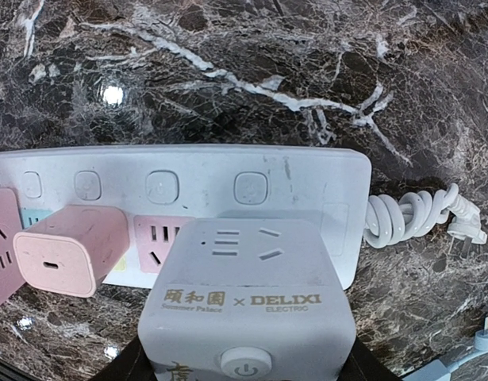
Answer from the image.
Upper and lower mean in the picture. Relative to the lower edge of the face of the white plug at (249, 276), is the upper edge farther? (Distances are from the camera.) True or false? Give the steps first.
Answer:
Normal (right, down, forward): (0.02, -0.95, -0.31)
Result: true
